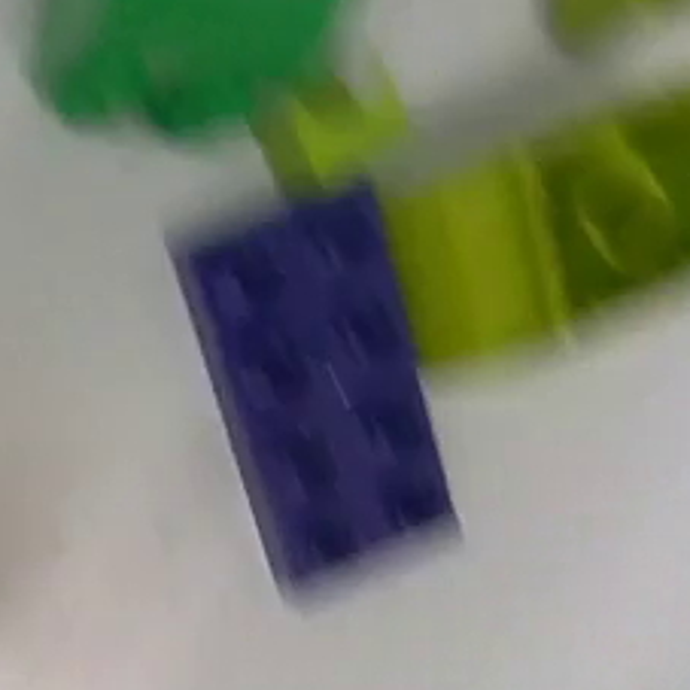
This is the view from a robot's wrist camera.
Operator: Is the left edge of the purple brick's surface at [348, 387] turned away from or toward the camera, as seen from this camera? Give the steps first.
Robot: Normal (right, down, forward): [0.41, 0.06, -0.91]
Result: toward
